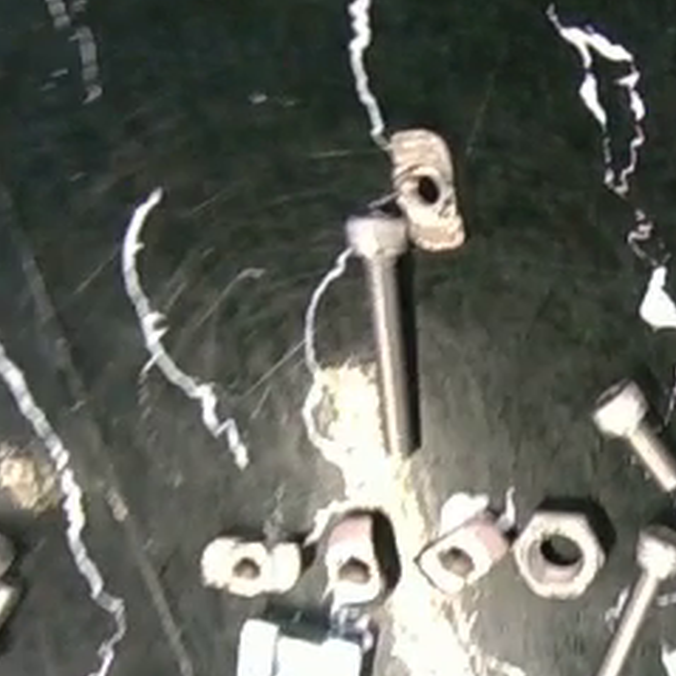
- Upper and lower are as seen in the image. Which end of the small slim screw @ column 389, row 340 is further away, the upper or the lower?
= Lower
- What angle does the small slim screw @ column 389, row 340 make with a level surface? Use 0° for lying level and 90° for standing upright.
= 2 deg
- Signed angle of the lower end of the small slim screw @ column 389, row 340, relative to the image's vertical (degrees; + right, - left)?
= 6
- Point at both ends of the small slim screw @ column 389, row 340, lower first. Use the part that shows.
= column 401, row 457 and column 376, row 216
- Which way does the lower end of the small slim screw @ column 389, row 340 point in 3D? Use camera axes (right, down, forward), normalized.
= [0.07, 0.98, 0.17]
